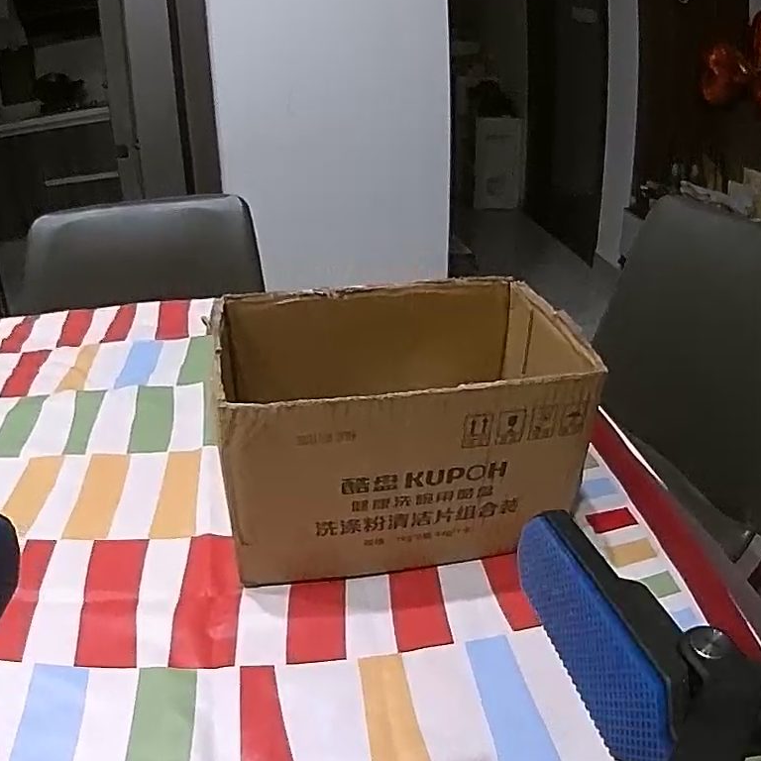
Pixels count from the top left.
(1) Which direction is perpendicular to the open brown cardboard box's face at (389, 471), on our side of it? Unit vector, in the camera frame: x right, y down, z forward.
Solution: [0.19, 0.54, -0.82]
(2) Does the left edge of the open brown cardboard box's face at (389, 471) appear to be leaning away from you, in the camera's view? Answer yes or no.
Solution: No.
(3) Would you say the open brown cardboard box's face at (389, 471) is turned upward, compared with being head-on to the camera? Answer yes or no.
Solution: No.
